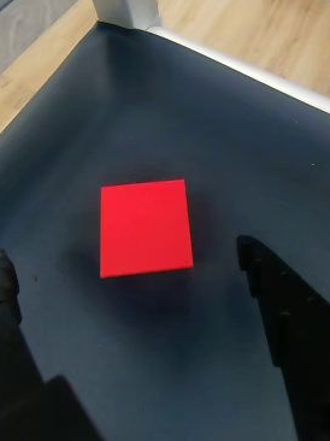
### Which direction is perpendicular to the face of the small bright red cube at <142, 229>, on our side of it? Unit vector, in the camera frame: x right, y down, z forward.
x=-0.10, y=-0.17, z=-0.98

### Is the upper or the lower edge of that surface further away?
upper

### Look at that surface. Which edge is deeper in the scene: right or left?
left

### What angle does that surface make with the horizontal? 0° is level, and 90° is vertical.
1°

